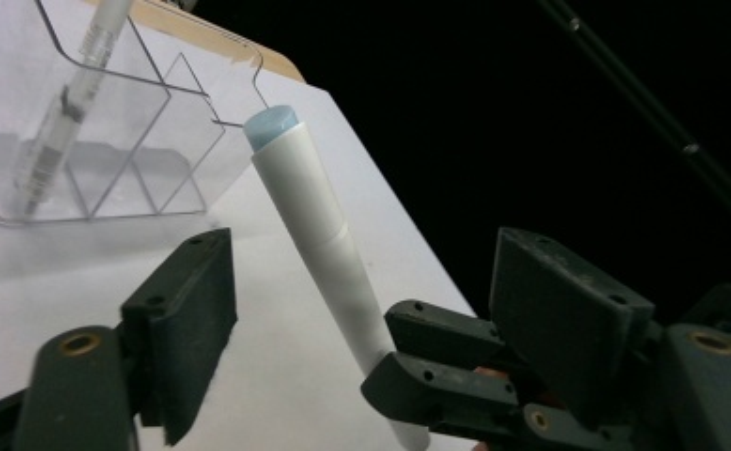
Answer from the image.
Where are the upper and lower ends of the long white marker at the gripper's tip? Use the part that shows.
(x=266, y=109) and (x=380, y=369)
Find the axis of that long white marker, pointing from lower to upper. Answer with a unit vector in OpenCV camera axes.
(-0.26, -0.75, -0.61)
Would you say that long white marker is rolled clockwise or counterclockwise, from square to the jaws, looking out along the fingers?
Counterclockwise.
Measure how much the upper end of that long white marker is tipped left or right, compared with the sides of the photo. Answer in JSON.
{"direction": "left", "degrees": 24}
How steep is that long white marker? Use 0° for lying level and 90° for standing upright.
30°.
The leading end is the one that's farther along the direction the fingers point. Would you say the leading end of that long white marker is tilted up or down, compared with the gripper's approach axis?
Down.
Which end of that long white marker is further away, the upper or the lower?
Lower.
